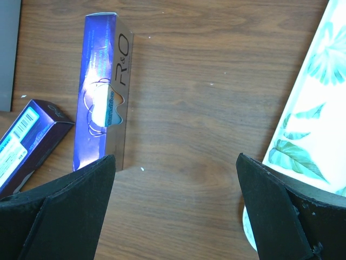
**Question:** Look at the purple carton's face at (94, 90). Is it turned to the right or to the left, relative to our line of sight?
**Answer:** to the left

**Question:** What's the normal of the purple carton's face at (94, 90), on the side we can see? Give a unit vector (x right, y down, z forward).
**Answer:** [-0.18, -0.06, -0.98]

